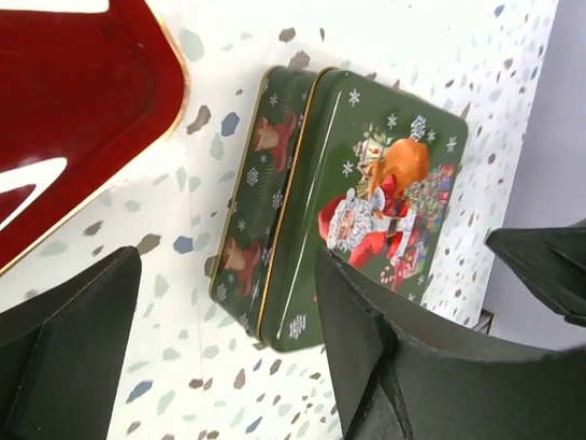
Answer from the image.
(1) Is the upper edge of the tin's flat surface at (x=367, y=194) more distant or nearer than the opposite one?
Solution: Nearer
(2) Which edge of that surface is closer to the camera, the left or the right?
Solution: Left
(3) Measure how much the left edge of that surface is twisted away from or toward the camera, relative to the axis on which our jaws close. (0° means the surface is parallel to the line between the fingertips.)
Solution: Toward by 36 deg
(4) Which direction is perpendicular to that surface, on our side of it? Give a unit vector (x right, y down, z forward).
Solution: [0.67, 0.30, -0.68]
